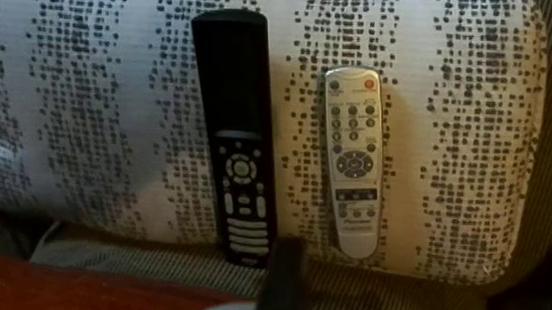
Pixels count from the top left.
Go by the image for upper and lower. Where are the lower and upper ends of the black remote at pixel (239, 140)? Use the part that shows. (250, 267) and (228, 9)
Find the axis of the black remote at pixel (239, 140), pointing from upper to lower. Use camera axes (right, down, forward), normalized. x=0.05, y=0.92, z=0.38
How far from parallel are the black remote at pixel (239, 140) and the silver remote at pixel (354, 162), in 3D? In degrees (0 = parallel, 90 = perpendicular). 6 degrees
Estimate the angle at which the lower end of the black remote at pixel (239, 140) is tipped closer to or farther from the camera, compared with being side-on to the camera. Farther from the camera by 21 degrees
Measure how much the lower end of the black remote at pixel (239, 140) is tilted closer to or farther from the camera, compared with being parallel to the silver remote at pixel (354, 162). Farther from the camera by 6 degrees
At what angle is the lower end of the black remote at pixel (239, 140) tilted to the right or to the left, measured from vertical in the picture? To the right by 5 degrees
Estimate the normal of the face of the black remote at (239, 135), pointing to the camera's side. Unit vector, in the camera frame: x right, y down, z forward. x=-0.32, y=0.38, z=-0.87
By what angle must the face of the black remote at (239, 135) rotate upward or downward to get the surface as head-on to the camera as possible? Turn it upward by 22 degrees
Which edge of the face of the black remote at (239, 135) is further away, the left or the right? The left edge
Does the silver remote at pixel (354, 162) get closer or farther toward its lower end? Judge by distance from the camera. Farther
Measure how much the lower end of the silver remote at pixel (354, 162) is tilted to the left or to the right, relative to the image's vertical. To the right by 1 degree
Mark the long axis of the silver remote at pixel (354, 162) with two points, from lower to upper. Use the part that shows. (356, 257) and (353, 67)
